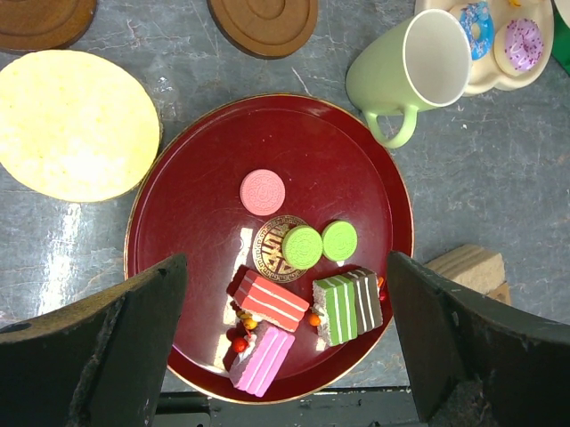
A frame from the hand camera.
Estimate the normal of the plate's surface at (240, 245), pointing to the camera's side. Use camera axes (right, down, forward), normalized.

[0.41, 0.08, -0.91]

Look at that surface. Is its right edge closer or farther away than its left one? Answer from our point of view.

Farther away.

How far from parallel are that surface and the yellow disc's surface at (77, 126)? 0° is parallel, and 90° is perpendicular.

1 degree.

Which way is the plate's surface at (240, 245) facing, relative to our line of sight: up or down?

Down.

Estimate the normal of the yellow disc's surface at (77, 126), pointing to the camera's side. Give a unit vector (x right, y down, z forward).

[0.42, 0.08, -0.90]

